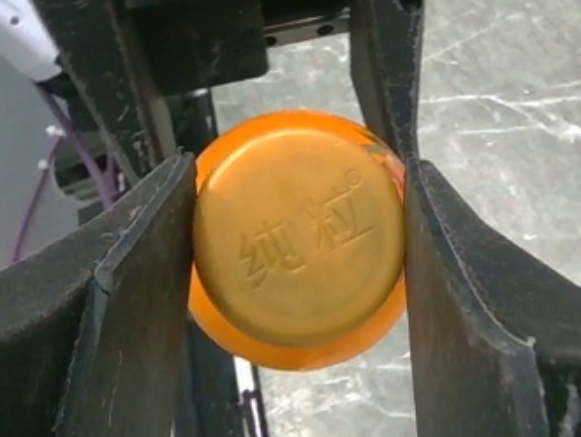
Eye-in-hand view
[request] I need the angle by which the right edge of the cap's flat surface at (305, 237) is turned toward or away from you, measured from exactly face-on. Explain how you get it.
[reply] Normal (right, down, forward): [0.00, 0.04, -1.00]
Result: Away by 1 deg
